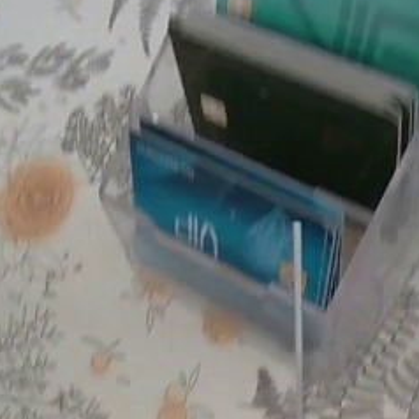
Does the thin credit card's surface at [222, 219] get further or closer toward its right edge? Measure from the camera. Closer
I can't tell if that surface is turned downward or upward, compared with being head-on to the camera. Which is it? Downward
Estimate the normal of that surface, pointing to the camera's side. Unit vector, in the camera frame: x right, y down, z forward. (-0.66, 0.39, -0.65)
